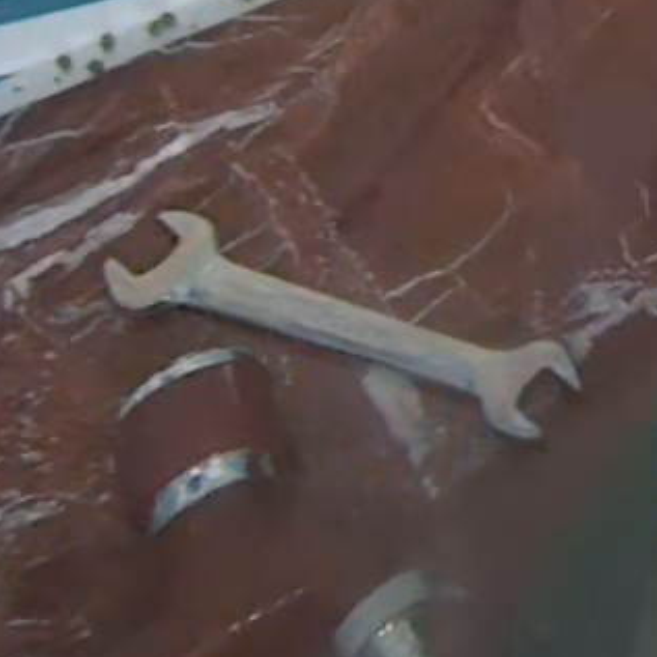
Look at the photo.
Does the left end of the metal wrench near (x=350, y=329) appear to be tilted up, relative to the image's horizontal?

Yes

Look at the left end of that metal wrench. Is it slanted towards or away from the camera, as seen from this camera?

Away

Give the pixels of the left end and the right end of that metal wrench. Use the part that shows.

(x=114, y=247) and (x=571, y=405)

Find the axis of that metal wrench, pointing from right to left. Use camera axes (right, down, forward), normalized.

[-0.83, -0.34, 0.44]

